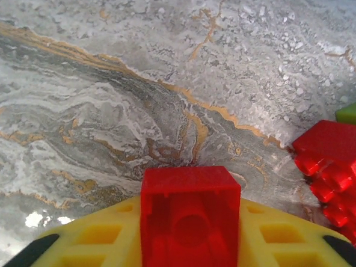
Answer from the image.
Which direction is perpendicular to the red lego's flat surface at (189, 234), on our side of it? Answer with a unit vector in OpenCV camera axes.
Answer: [0.07, 0.06, -1.00]
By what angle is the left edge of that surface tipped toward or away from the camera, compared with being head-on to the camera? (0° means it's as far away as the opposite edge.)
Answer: 7 degrees toward
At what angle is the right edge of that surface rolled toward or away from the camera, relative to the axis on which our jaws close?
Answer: 7 degrees away
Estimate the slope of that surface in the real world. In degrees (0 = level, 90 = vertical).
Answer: 10 degrees
